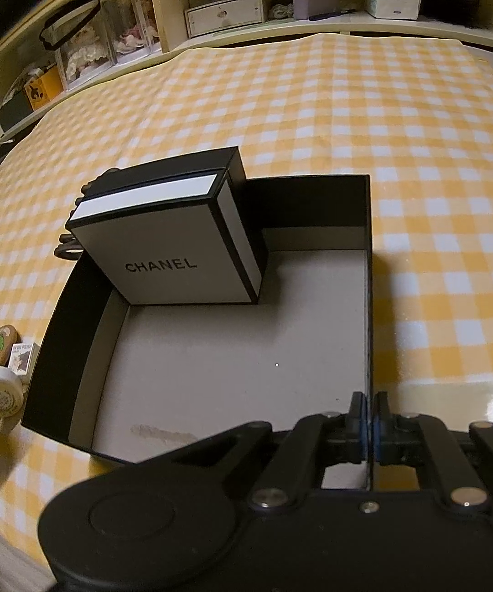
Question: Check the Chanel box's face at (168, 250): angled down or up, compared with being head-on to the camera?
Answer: down

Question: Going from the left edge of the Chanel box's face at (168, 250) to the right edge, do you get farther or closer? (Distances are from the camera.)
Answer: closer

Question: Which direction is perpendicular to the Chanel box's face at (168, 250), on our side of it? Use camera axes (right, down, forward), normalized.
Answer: x=-0.19, y=0.82, z=-0.55

